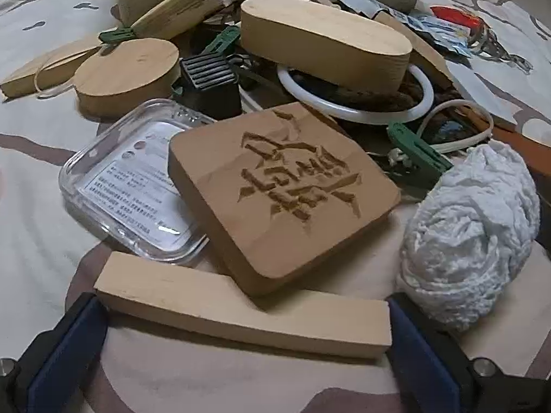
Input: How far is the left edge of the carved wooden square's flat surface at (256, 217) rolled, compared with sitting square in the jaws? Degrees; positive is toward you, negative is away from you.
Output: 10
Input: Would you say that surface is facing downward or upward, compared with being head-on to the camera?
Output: up
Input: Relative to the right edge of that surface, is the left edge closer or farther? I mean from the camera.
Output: closer
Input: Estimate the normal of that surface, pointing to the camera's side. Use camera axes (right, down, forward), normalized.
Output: [0.28, -0.55, -0.79]
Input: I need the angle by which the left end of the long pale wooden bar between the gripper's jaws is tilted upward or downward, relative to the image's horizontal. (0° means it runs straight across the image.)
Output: up by 12°
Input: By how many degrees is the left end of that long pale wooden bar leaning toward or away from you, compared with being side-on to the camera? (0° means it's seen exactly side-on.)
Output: away by 2°
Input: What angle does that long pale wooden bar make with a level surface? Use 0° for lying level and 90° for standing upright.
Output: 1°
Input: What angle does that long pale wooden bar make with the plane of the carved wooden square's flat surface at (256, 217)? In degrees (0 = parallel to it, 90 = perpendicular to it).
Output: 10°
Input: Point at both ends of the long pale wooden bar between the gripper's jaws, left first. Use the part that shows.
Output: (96, 277) and (392, 338)
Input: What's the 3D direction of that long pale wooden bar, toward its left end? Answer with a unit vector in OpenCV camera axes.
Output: [-0.98, -0.18, 0.00]
